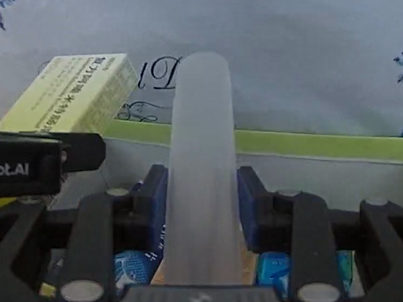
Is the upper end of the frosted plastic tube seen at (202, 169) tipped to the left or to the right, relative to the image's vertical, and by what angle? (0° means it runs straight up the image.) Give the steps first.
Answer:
Ends: upper (203, 53); lower (201, 285)
Result: 0°
